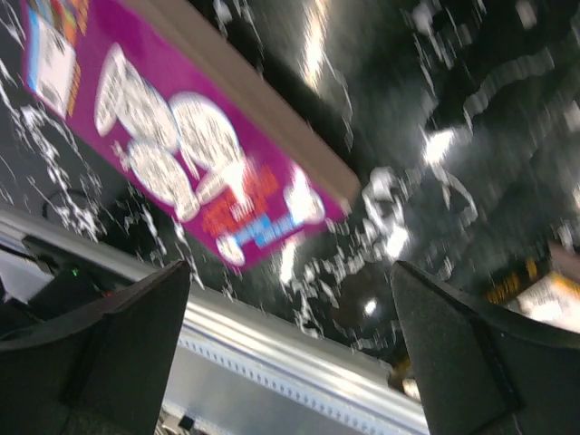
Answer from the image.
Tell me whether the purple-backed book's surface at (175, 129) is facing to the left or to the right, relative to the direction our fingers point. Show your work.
Normal (right, down, forward): x=-0.42, y=0.65, z=-0.63
Fingers: x=0.00, y=-0.76, z=0.65
Result: To the left

